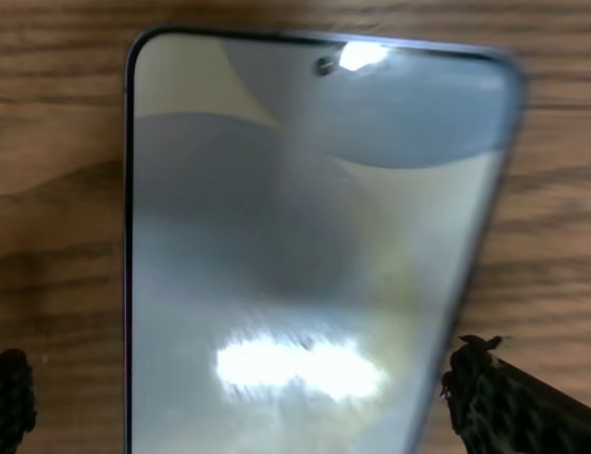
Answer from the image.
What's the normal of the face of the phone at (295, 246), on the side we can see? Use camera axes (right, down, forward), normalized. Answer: [0.10, 0.31, -0.95]
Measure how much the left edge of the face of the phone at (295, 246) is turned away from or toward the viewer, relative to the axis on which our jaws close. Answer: away by 3°
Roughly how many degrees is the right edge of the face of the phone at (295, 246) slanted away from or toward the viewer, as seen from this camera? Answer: away by 6°
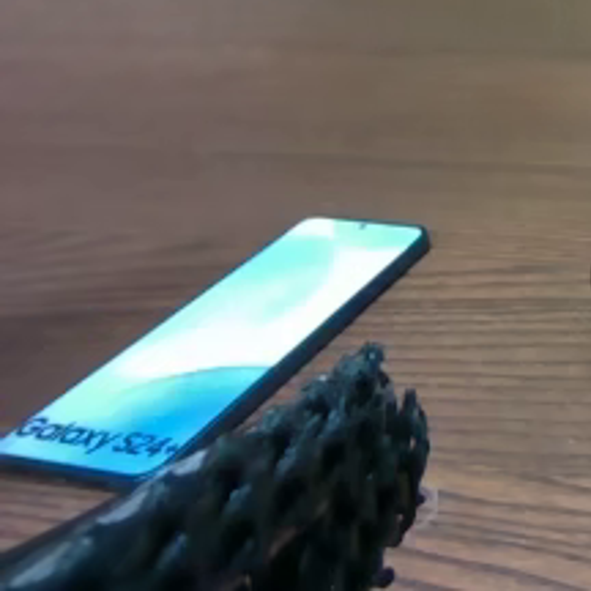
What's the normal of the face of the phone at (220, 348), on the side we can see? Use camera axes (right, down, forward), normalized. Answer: [-0.30, -0.80, -0.51]
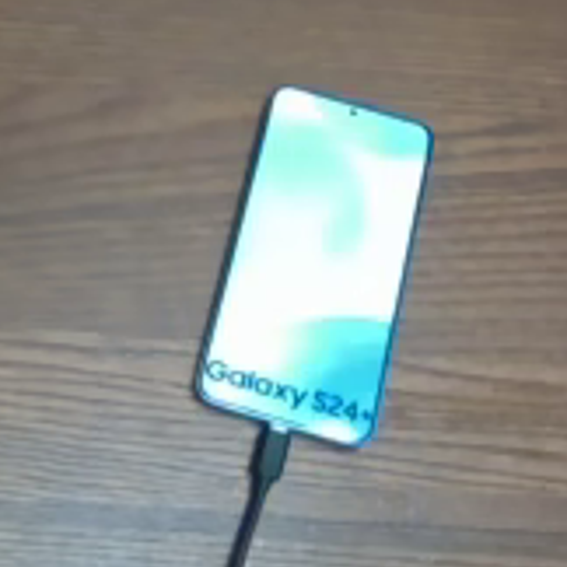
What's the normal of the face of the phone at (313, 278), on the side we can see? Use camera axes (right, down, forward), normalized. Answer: [0.27, -0.38, -0.88]
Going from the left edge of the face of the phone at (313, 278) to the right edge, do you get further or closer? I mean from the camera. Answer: further
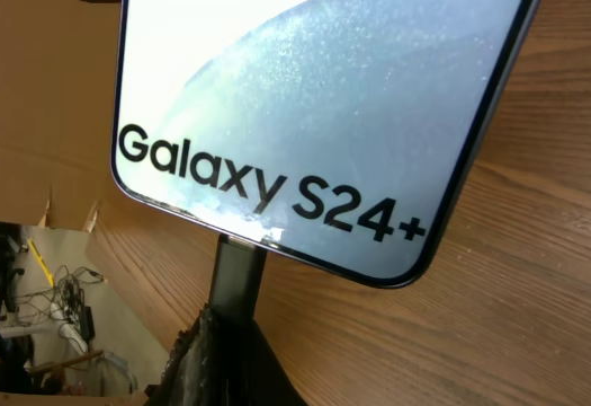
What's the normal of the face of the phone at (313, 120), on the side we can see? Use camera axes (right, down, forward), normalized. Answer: [-0.11, 0.16, -0.98]
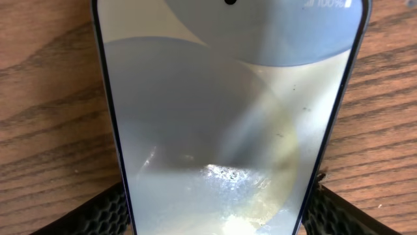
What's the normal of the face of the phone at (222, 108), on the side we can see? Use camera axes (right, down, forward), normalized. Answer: [-0.01, 0.45, -0.89]
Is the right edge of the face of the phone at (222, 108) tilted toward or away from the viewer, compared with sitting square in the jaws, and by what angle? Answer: 0°
